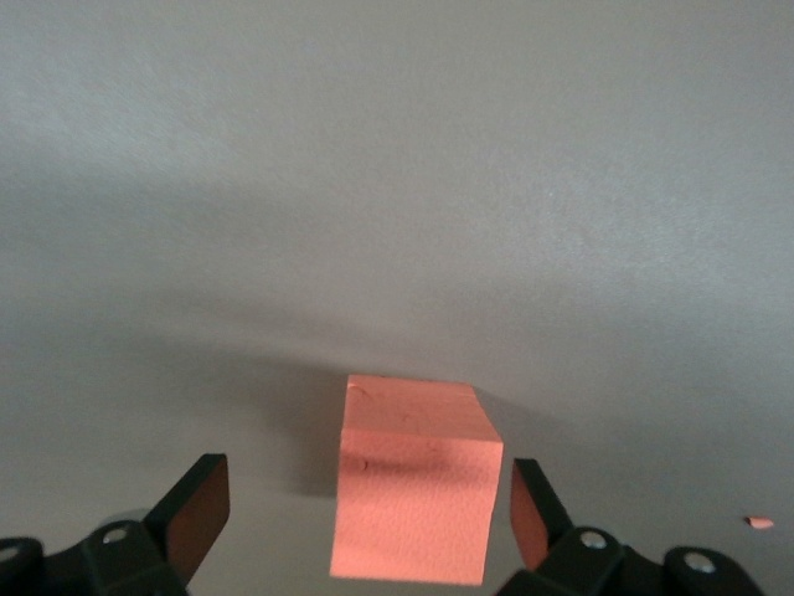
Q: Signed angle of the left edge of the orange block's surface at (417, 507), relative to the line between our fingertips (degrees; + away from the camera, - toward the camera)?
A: -3
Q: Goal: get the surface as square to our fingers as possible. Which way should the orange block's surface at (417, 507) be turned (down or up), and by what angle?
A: turn it 4° up
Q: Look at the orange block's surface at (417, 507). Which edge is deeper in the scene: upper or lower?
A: lower
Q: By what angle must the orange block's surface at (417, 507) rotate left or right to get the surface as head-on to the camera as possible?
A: turn it 5° left
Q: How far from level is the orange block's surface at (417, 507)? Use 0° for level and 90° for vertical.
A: 1°
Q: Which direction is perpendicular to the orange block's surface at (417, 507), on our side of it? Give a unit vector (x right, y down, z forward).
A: (0.04, 0.15, -0.99)
